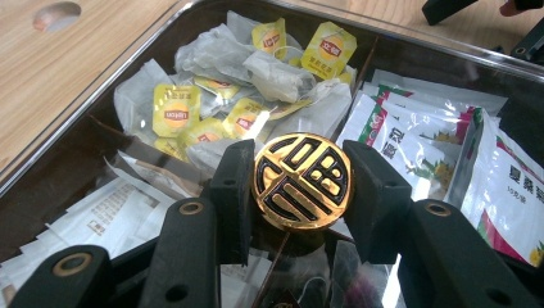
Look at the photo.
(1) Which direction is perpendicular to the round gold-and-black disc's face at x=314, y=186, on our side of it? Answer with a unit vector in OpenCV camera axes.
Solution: [-0.06, -0.45, -0.89]
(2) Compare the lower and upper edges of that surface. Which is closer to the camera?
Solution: lower
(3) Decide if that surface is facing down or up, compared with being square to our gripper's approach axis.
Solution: up
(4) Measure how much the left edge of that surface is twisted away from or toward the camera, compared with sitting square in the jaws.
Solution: 4 degrees away
